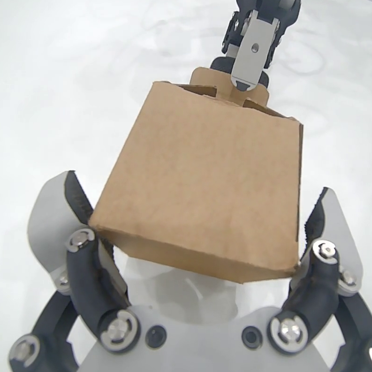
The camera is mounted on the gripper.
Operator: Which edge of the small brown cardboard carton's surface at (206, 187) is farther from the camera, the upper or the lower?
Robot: Upper.
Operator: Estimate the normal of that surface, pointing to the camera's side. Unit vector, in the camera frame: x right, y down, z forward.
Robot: (0.06, -0.44, -0.90)
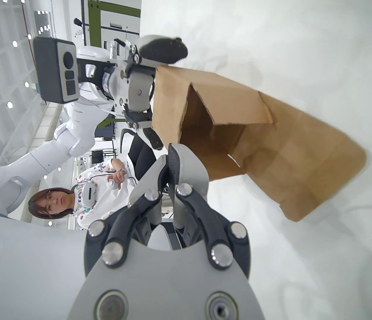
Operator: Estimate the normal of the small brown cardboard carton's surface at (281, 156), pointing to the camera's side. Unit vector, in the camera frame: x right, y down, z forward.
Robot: (-0.88, 0.14, -0.46)
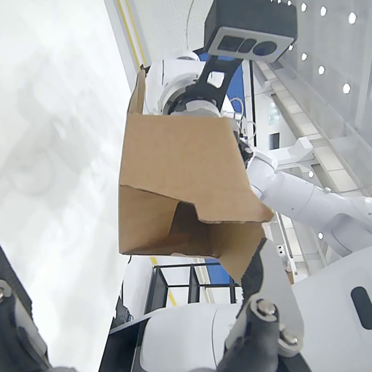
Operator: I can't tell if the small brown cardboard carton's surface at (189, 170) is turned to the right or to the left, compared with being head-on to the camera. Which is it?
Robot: Right.
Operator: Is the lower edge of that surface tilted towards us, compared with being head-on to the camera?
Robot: Yes.
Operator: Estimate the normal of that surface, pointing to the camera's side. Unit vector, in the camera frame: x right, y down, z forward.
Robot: (0.20, -0.74, -0.64)
